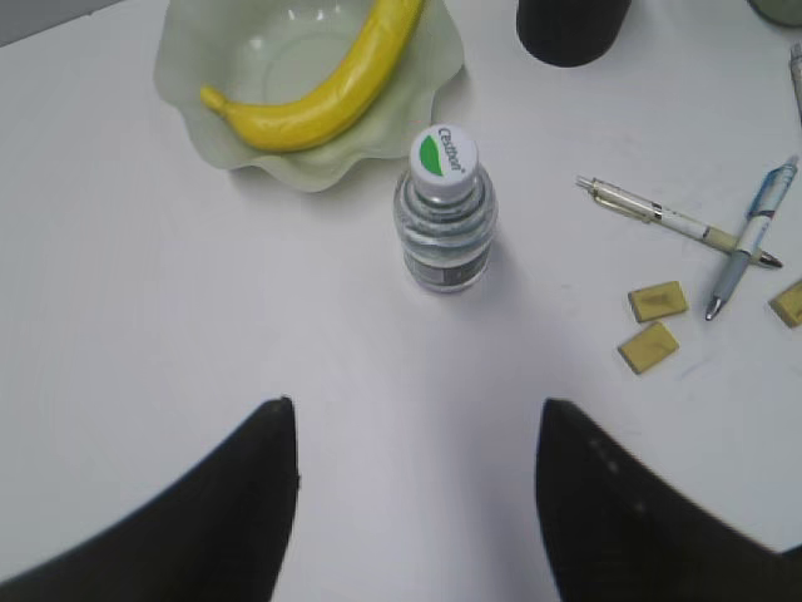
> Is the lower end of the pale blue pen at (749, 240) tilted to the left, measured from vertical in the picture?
Yes
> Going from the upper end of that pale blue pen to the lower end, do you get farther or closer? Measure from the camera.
Closer
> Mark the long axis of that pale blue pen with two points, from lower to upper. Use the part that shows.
(709, 321) and (791, 154)
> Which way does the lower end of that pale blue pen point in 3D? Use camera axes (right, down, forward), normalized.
x=-0.54, y=0.79, z=-0.27
